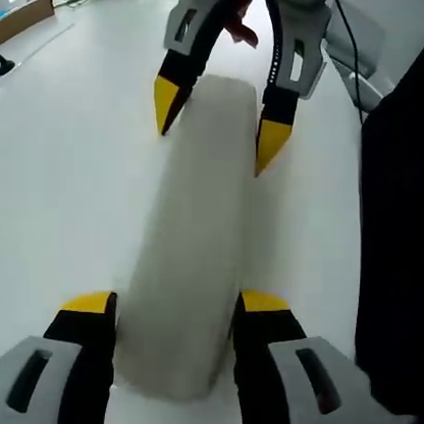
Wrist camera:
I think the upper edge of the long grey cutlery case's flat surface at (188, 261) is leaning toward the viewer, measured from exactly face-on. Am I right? No.
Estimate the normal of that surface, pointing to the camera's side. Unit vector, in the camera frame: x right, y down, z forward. x=0.09, y=-0.39, z=-0.92
